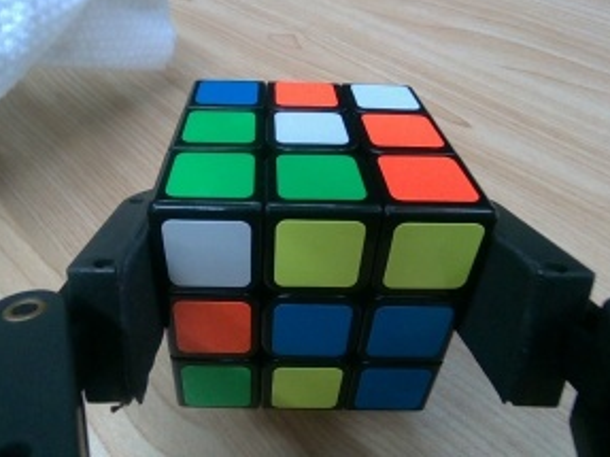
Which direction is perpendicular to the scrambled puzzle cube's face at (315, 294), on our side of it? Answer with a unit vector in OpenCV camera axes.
x=0.08, y=0.62, z=-0.78
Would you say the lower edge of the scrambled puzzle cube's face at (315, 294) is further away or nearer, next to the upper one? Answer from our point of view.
Further away
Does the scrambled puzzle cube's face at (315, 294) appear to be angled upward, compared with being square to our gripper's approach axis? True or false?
False
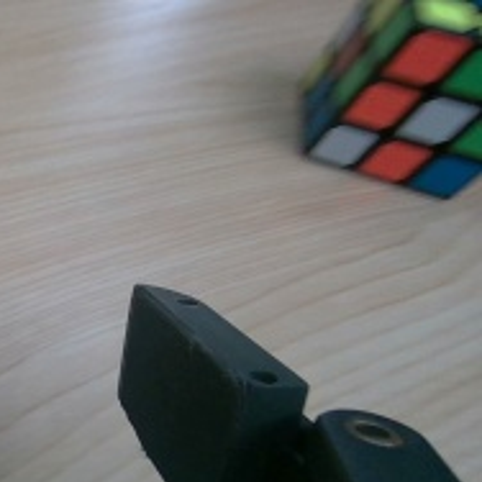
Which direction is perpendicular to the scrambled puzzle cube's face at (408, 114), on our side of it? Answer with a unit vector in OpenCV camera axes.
x=-0.03, y=0.70, z=-0.71
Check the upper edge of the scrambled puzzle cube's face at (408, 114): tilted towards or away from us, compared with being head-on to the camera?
Towards
